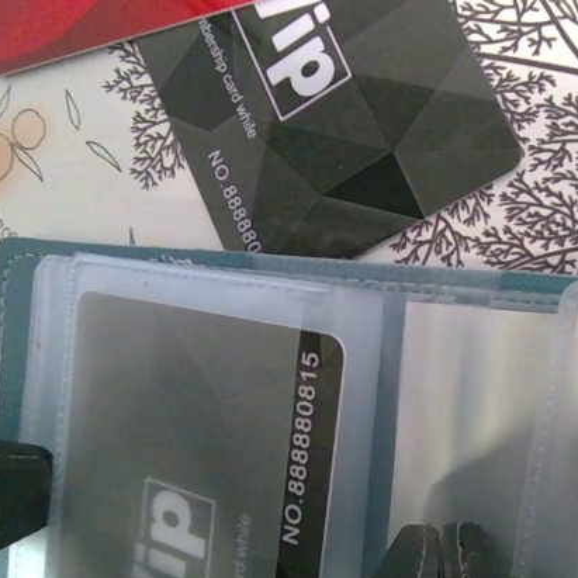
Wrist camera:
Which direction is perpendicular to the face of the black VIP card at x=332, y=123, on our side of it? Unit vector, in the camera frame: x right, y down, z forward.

(-0.49, -0.05, -0.87)

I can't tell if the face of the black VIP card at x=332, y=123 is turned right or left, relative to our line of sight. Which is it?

Left.

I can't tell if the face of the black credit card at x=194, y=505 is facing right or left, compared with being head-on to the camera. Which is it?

Left.

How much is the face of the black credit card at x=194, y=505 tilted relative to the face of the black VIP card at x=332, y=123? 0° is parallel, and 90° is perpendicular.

5 degrees.

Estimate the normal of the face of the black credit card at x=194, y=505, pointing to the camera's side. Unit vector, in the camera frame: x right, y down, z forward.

(-0.56, -0.06, -0.83)

